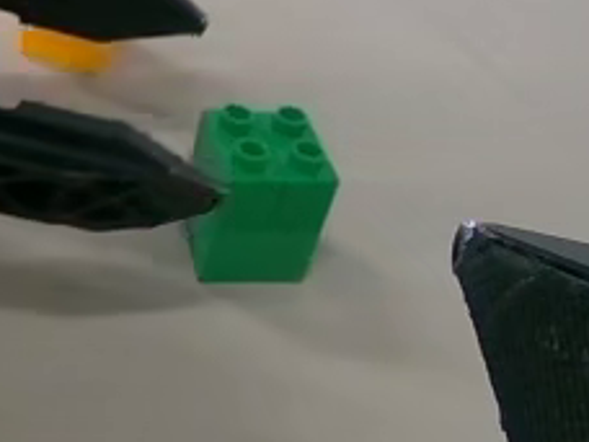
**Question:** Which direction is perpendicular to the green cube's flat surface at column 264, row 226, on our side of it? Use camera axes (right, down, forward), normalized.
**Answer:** (0.34, 0.65, -0.68)

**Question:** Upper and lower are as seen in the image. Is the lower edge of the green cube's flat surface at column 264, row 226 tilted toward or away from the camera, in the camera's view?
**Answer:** away

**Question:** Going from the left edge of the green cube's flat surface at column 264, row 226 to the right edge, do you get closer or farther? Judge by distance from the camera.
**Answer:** farther

